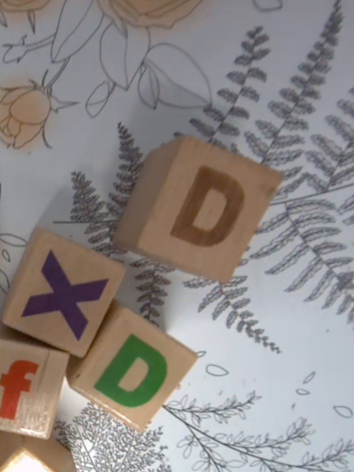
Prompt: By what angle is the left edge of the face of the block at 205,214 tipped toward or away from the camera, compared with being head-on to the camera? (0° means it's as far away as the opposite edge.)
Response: toward the camera by 23°

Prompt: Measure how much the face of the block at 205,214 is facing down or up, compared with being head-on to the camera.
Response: down by 1°

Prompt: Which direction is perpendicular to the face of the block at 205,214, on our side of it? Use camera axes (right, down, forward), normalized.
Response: (0.35, 0.05, -0.94)

